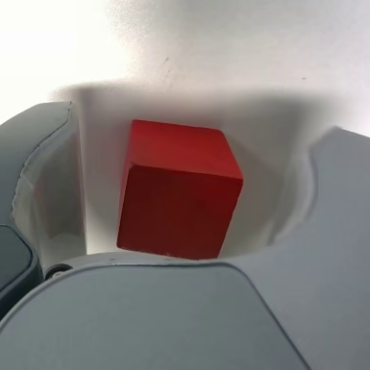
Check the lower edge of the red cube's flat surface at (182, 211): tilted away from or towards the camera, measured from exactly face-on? Away
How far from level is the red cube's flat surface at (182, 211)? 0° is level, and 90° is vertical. 1°
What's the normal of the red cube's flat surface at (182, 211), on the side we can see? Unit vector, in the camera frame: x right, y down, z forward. (0.12, 0.55, -0.83)
